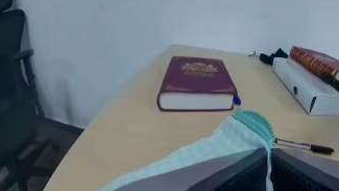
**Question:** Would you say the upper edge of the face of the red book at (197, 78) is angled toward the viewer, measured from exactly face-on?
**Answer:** No

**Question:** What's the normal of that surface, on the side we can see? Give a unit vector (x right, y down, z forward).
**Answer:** [-0.03, -0.85, -0.52]

